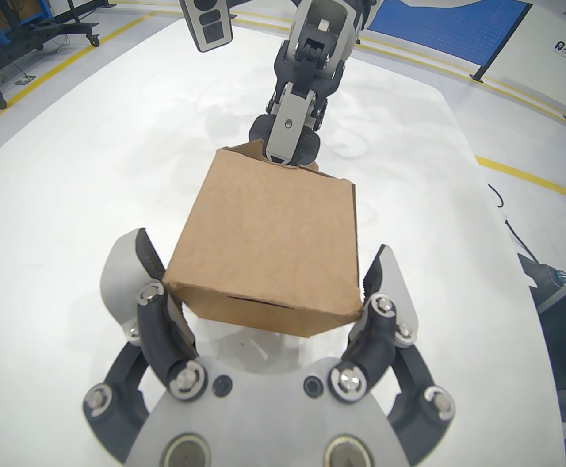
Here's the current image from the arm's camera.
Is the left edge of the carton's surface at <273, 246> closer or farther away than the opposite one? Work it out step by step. Normal (right, down, forward): [0.19, -0.47, -0.86]
Result: closer
